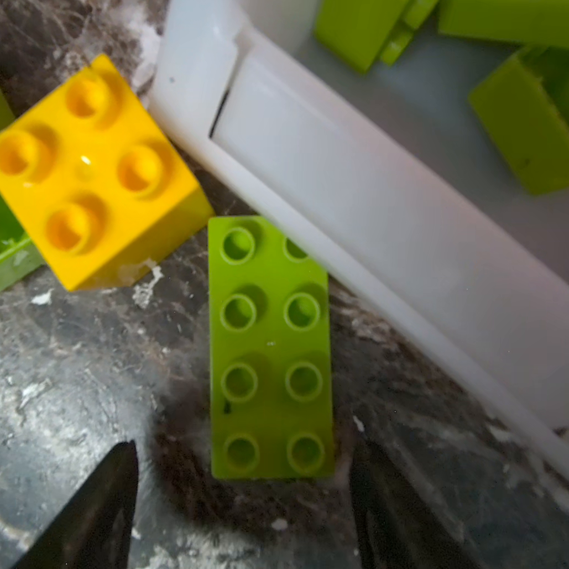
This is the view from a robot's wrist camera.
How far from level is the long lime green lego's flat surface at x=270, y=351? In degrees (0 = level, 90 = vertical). 2°.
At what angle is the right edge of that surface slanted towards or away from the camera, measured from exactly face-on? Away by 4°.
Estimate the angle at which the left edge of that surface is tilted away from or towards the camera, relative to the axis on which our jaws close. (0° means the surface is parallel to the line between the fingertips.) Away by 1°.
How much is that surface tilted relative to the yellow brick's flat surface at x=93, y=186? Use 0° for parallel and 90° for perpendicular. 2°.
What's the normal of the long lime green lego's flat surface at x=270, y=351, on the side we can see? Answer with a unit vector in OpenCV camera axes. (0.11, 0.00, -0.99)
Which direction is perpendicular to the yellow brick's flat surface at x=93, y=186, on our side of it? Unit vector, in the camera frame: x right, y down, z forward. (0.11, 0.05, -0.99)
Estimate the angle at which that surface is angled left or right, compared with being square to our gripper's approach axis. Left by 1°.
